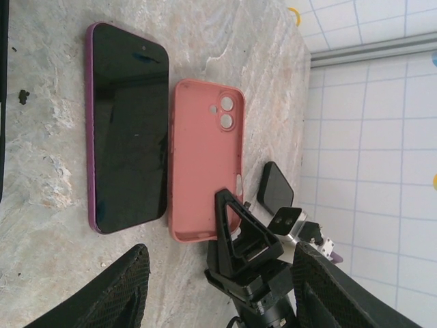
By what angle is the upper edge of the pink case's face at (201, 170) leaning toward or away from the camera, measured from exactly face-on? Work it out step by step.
Normal (right, down, forward): x=0.51, y=0.04, z=-0.86
Result: toward the camera by 4°

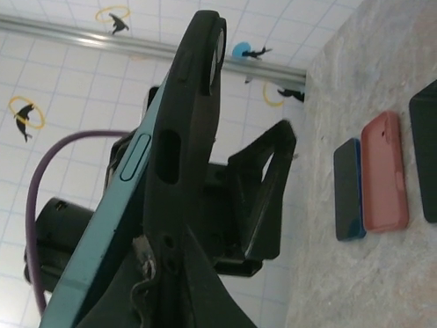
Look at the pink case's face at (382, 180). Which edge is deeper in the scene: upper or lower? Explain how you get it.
Normal (right, down, forward): x=-0.97, y=-0.20, z=-0.11
Result: the upper edge

